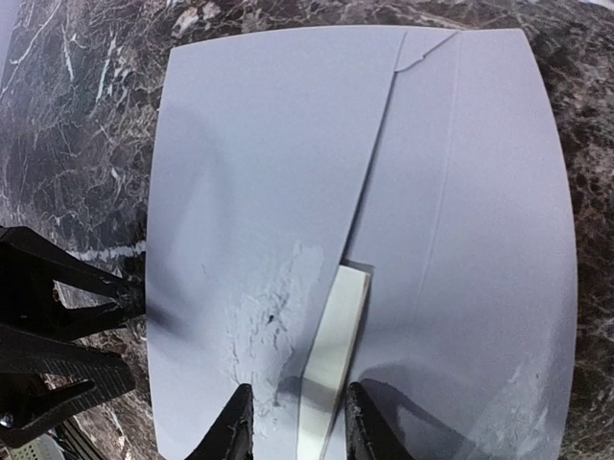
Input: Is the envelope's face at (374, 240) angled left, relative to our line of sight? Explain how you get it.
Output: Normal (right, down, forward): (-0.45, 0.07, -0.89)
Result: yes
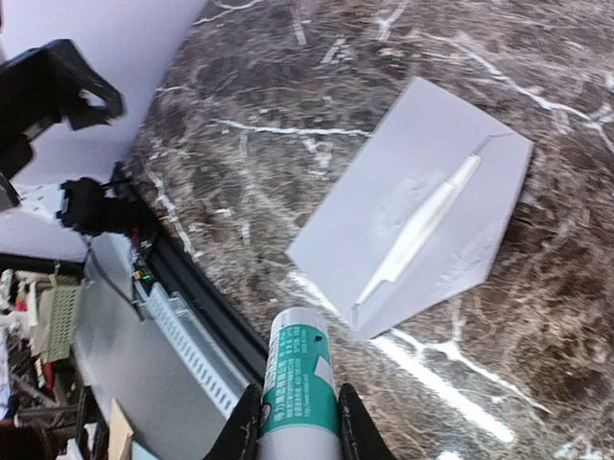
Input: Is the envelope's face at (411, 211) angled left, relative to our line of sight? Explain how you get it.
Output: Normal (right, down, forward): (-0.57, -0.15, -0.81)
Result: yes
